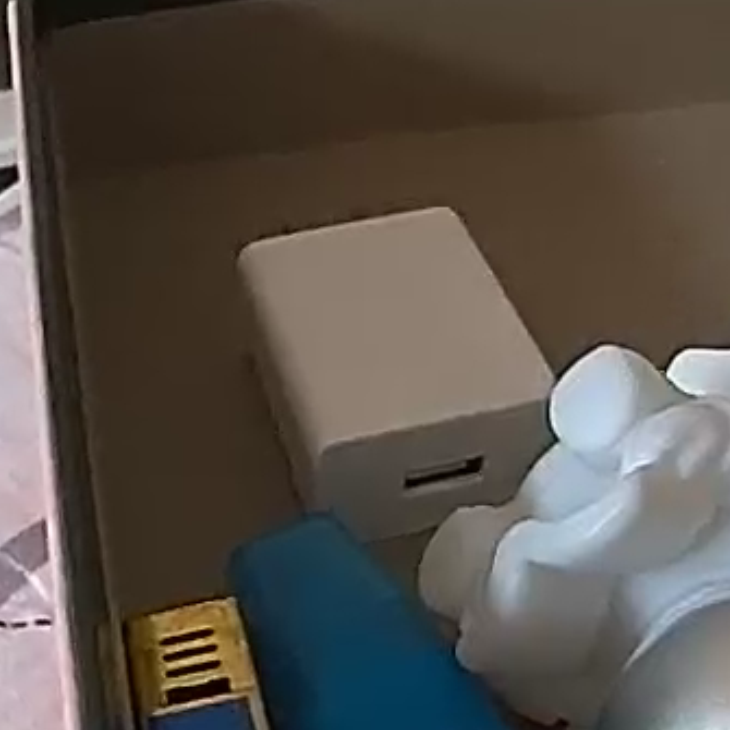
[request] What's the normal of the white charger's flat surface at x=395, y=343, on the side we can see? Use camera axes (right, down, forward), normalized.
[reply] x=-0.02, y=-0.73, z=-0.69
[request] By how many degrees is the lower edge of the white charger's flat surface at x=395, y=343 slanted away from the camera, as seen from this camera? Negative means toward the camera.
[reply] -48
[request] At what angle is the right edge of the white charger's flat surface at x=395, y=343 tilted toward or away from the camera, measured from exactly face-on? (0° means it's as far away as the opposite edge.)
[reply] 1 deg toward the camera.
